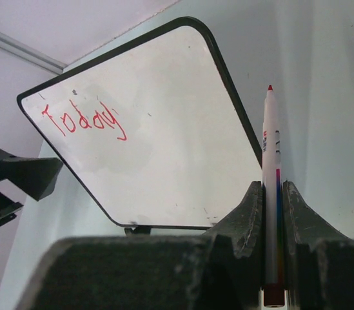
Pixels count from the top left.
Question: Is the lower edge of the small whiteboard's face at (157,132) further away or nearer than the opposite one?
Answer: further away

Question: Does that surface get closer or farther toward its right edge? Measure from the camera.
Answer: closer

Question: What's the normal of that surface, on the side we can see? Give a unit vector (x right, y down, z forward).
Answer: (-0.49, 0.51, -0.71)

